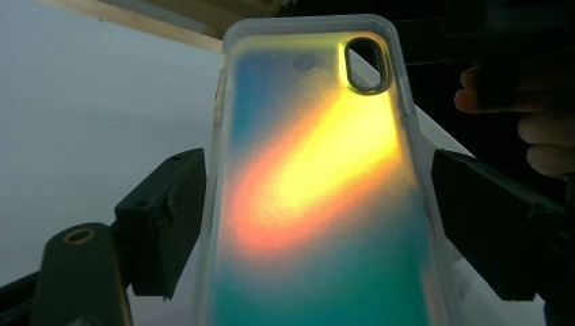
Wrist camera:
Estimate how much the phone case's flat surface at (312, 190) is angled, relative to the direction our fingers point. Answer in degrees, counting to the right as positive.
-3
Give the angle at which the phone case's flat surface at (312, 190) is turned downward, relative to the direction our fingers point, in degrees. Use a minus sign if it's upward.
-42
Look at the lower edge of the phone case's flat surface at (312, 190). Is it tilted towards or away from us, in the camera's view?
Towards us.
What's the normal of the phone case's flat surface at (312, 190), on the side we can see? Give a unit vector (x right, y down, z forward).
[-0.04, -0.41, -0.91]
